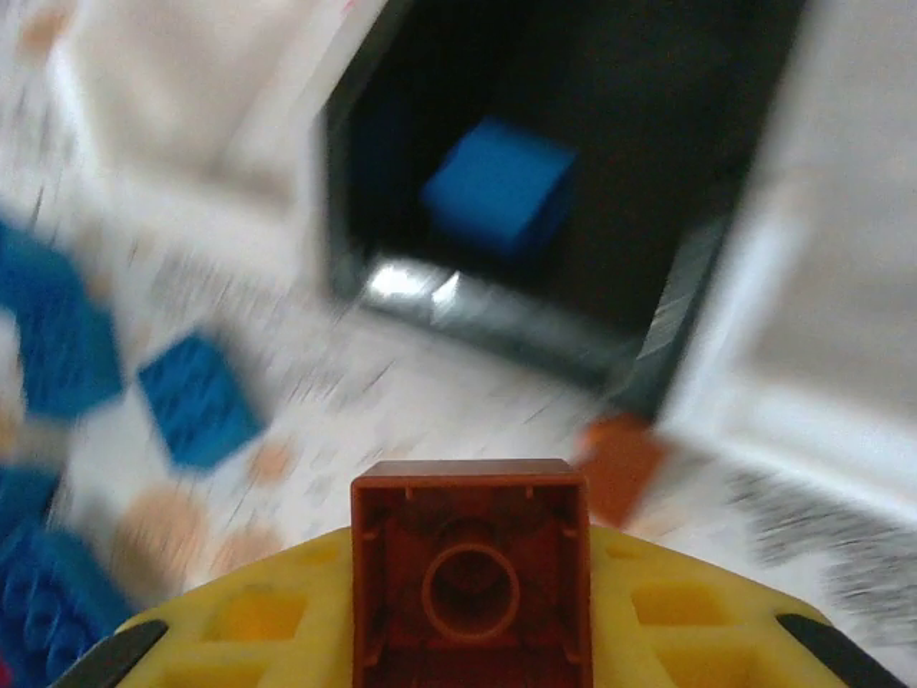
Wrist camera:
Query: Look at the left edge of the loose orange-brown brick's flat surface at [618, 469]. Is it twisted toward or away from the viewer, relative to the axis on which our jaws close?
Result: Away.
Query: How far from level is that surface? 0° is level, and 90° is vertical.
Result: 2 degrees.
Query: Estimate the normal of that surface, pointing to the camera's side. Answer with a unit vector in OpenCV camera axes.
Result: [-0.21, -0.34, -0.92]
